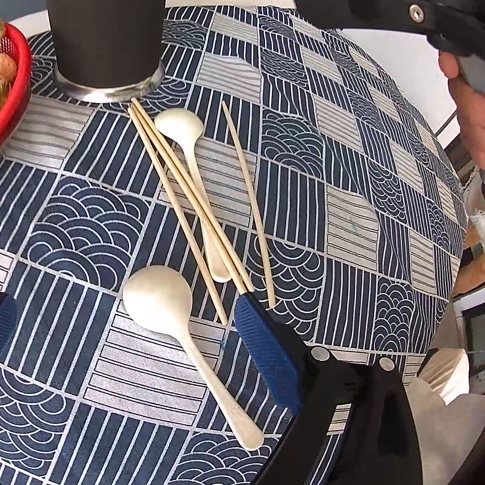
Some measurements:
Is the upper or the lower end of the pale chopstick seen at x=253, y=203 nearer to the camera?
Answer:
lower
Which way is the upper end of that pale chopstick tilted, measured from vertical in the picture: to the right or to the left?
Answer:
left
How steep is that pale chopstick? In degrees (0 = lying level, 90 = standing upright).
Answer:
0°
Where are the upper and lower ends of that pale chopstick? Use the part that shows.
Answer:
x=222, y=100 and x=272, y=308
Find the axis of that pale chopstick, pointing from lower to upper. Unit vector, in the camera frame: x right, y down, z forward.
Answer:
(-0.18, -0.95, 0.27)
